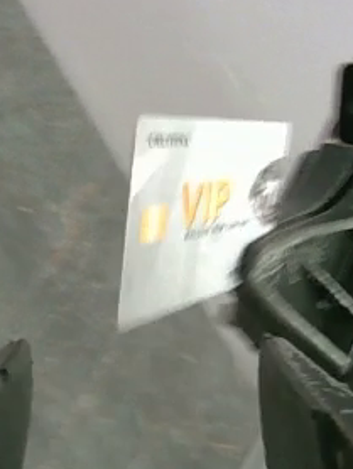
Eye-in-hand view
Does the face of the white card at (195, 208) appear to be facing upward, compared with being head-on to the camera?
Nope
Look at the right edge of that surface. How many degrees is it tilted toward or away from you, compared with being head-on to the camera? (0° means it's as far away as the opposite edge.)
51° away
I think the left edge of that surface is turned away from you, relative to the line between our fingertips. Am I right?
Nope
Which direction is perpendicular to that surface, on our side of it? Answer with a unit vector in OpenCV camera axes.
[0.75, 0.18, -0.63]
